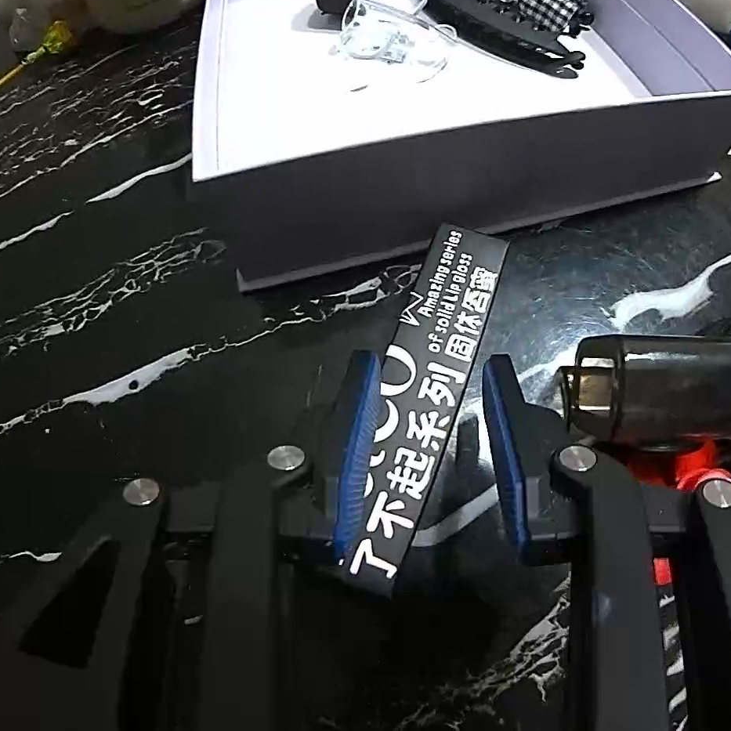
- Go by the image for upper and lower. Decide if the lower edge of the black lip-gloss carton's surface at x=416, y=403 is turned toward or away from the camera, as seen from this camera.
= Toward the camera.
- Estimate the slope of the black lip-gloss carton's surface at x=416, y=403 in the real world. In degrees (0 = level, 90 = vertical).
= 2 deg.
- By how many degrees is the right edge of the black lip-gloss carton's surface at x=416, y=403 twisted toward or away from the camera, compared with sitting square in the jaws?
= 3 deg away from the camera.
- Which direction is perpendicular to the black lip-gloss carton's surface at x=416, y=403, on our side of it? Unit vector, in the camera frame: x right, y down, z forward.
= (-0.05, -0.31, -0.95)
